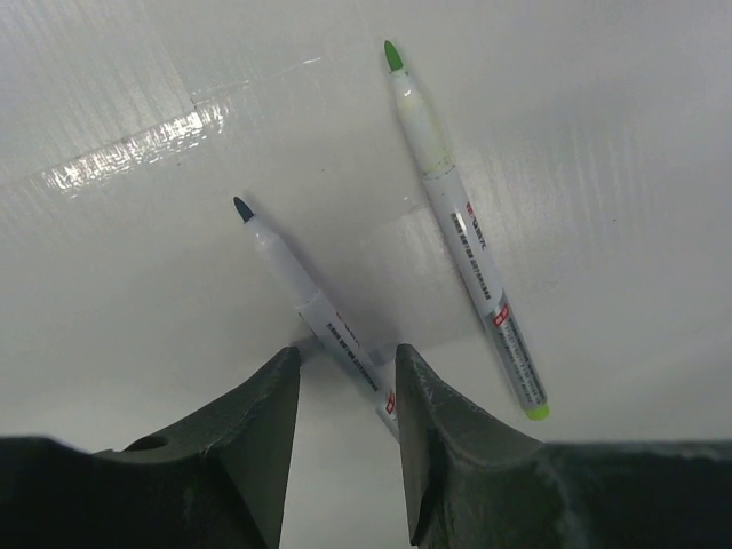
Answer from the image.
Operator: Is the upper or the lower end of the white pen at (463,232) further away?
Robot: Lower
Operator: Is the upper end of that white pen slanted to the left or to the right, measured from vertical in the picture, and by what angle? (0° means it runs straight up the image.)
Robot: Left by 22 deg
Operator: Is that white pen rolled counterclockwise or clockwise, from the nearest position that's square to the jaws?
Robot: CCW
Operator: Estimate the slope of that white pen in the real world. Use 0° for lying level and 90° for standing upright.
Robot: 2 deg
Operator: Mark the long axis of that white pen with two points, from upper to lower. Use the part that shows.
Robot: (385,42) and (539,420)
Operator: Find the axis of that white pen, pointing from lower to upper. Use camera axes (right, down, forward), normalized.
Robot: [-0.43, -0.82, -0.37]
